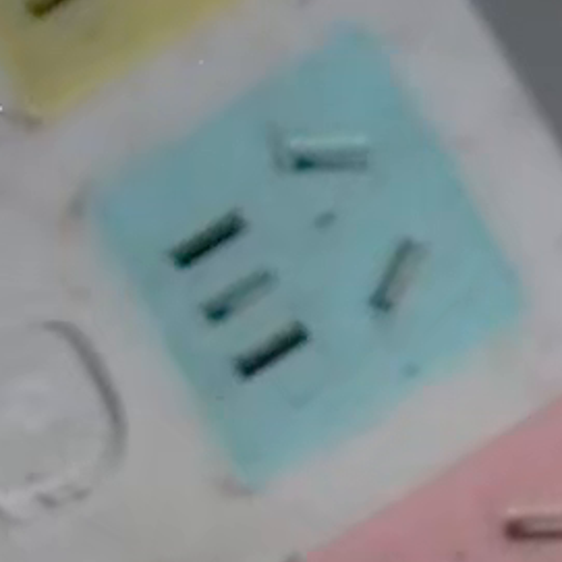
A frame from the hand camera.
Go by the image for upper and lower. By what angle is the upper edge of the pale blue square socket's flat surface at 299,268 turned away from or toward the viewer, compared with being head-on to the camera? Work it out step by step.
Normal (right, down, forward): [-0.25, -0.53, -0.81]
Result: away from the viewer by 33°
